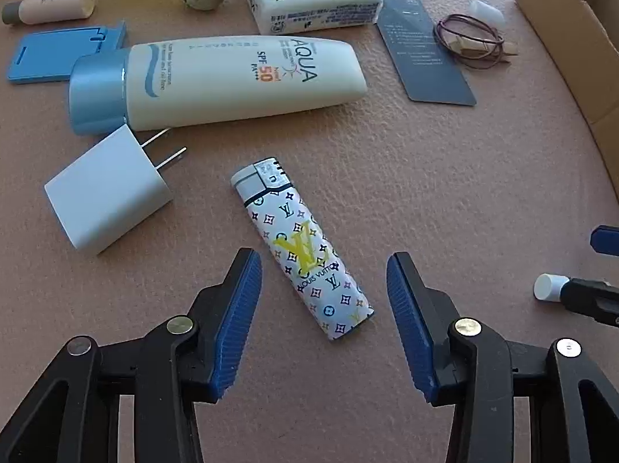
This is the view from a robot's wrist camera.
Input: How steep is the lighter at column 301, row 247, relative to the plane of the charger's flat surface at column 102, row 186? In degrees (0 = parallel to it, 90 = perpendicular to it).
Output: 2°
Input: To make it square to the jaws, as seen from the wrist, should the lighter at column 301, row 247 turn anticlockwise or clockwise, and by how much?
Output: turn it clockwise by 34°
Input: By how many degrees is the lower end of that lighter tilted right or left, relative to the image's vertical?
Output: right by 30°
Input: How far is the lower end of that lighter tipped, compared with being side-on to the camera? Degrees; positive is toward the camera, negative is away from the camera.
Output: 2
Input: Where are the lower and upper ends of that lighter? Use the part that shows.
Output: column 350, row 330 and column 254, row 161
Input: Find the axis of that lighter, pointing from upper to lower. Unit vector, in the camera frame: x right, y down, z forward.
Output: [0.49, 0.87, -0.07]
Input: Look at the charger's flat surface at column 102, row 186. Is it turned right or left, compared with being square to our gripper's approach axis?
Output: right
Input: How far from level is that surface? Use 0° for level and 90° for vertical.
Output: 0°
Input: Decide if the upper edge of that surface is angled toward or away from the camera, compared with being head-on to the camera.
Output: away from the camera
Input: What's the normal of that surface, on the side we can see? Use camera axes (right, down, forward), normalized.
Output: [0.19, -0.22, -0.96]
